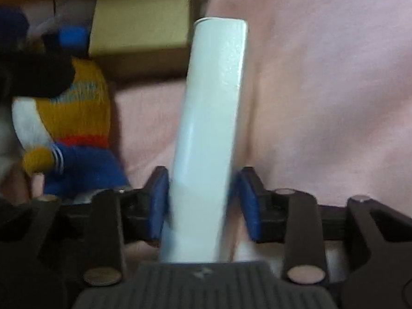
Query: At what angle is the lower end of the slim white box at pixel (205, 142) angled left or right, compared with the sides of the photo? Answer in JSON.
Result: {"direction": "left", "degrees": 7}
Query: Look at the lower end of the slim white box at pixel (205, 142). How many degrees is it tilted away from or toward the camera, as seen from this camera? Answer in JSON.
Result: {"direction": "toward", "degrees": 6}
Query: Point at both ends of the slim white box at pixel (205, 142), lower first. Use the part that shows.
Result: (190, 266) and (220, 16)
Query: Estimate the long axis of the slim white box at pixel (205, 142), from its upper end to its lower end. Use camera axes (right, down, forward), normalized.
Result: [-0.12, 0.99, -0.06]
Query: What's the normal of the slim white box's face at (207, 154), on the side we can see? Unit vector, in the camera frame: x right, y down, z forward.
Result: [-0.11, -0.07, -0.99]
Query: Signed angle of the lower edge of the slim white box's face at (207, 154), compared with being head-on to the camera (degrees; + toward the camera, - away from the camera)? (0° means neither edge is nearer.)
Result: 4
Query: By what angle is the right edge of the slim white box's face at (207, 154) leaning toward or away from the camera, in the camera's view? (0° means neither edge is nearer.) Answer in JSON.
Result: {"direction": "toward", "degrees": 6}
